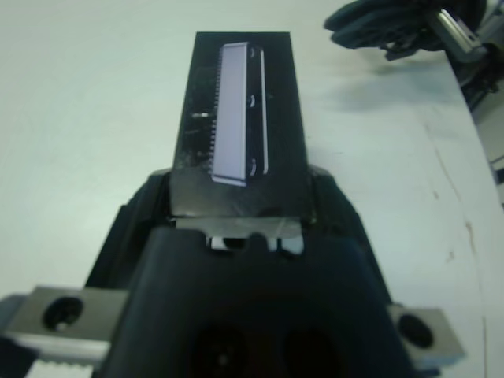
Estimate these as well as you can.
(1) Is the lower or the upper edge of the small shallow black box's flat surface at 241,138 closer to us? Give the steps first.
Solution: Normal (right, down, forward): (0.01, -0.43, -0.90)
Result: lower
